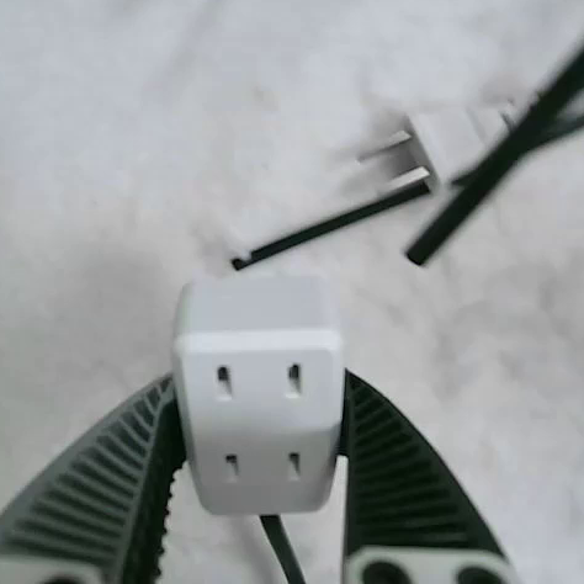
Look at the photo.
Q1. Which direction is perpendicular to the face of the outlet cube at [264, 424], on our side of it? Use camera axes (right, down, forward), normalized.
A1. [0.06, 0.52, -0.85]

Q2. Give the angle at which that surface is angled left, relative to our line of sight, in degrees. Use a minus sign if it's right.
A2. -1

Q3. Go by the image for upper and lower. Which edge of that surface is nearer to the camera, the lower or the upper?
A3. The upper edge.

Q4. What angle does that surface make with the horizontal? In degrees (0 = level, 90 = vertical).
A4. 22°.

